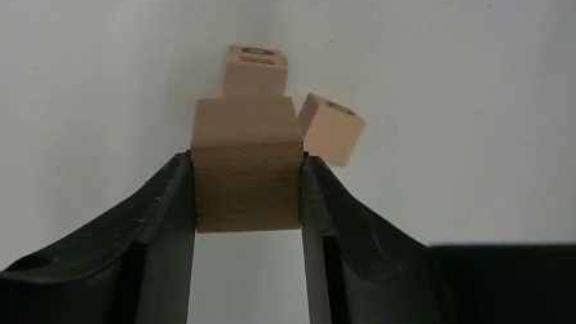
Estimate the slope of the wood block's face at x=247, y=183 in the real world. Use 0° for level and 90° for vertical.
8 deg.
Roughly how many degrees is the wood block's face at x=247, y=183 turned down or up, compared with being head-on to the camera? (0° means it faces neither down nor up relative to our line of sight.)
Down by 30 deg.
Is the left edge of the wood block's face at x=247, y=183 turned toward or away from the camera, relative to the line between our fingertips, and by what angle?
Toward the camera by 1 deg.
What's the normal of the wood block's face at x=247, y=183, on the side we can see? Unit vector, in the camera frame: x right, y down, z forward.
[0.06, 0.46, -0.89]
